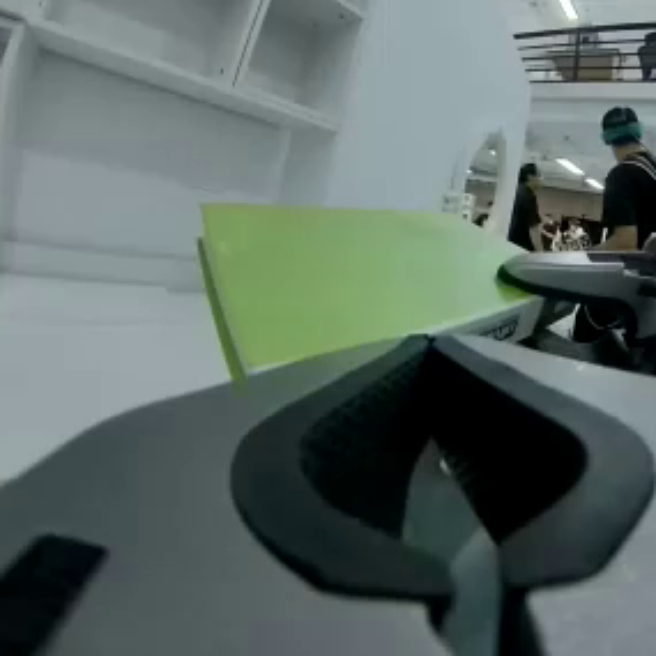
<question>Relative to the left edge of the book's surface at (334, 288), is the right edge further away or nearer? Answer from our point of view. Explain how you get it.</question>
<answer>Normal (right, down, forward): x=0.10, y=-0.81, z=-0.57
Result: Further away</answer>
